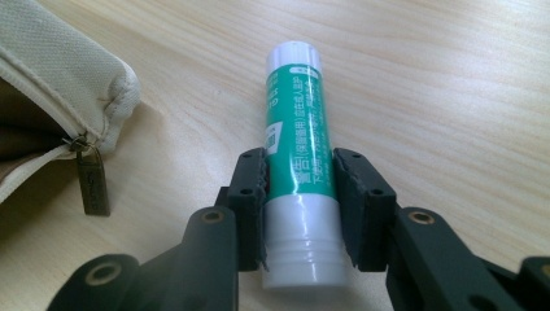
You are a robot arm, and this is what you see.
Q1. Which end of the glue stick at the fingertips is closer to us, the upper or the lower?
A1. Lower.

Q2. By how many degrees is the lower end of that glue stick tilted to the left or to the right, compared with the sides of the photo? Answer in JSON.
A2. {"direction": "right", "degrees": 4}

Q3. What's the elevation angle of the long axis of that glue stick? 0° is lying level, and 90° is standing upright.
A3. 3 degrees.

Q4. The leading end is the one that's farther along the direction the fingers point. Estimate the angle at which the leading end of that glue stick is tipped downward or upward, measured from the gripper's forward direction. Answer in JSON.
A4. {"direction": "up", "degrees": 45}

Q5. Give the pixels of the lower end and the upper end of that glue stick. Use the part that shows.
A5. <307, 287> and <291, 41>

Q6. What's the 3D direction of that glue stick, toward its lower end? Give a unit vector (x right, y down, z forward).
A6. (0.02, 0.89, -0.45)

